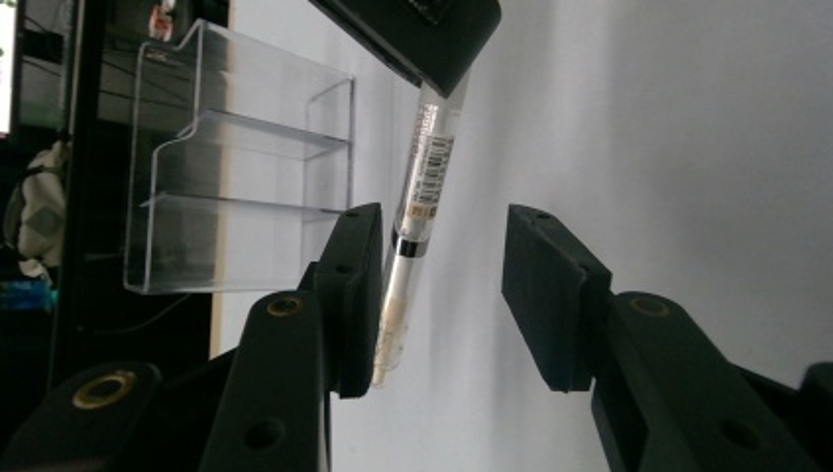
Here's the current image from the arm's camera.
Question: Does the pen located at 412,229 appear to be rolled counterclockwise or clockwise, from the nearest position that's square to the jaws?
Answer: CW

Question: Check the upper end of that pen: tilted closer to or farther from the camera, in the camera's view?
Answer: closer

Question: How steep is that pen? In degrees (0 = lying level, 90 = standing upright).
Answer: 9 degrees

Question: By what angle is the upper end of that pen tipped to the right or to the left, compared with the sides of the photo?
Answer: right by 12 degrees

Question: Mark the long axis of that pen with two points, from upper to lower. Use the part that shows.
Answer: 447,71 and 378,387

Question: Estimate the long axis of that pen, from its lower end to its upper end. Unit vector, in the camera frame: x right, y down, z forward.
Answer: (0.20, -0.91, -0.36)

